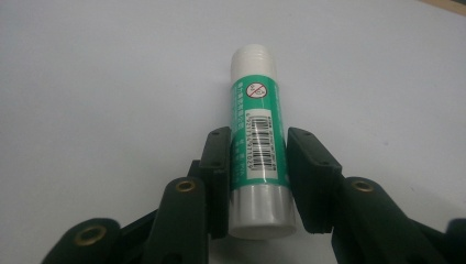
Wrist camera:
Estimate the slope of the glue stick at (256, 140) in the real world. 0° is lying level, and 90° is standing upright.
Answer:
4°
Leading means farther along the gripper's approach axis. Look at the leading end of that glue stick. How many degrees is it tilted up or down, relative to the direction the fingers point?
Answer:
40° up
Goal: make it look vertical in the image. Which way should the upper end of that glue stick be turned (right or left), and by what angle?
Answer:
turn it 2° right
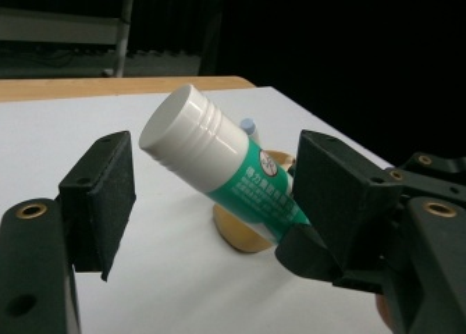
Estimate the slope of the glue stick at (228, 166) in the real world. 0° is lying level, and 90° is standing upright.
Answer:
31°
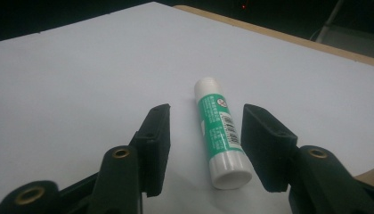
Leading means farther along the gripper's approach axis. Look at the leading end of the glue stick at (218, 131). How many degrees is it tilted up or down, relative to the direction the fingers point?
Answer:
25° up
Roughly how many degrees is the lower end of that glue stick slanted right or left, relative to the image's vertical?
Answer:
16° right
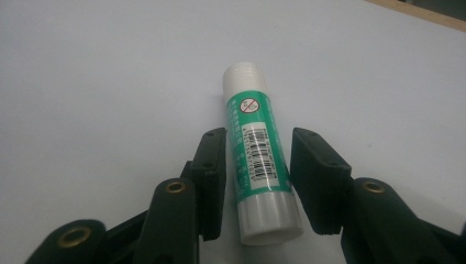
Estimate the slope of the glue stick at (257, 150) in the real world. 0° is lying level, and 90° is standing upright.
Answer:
2°
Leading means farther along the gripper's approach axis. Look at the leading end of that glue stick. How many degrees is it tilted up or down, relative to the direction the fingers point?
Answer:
36° up
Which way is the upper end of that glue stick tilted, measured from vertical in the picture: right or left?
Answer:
left
